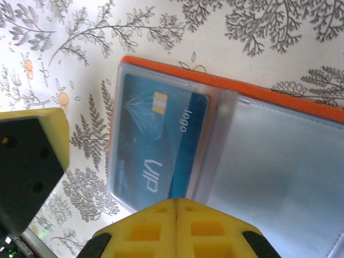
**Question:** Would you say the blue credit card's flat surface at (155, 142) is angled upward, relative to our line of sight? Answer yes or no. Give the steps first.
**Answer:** Normal (right, down, forward): [-0.55, 0.17, -0.82]
Result: no

